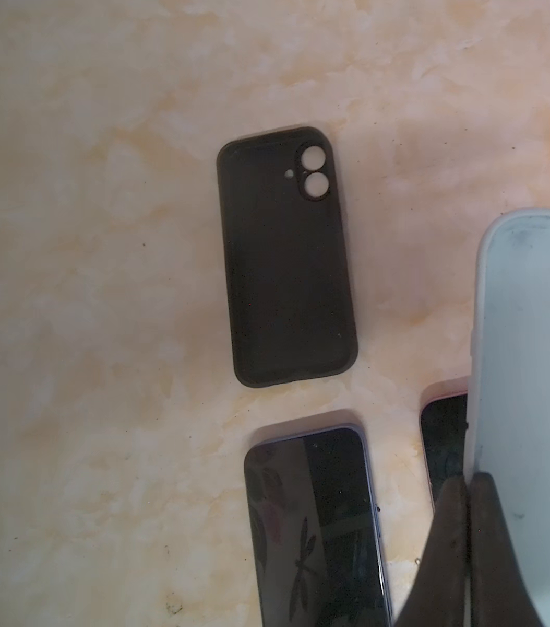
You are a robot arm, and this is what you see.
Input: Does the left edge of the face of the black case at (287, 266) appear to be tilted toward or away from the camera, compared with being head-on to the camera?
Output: Away
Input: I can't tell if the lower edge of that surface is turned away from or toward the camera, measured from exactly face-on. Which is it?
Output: Toward
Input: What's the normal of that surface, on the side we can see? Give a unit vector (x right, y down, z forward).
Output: (-0.43, -0.08, -0.90)
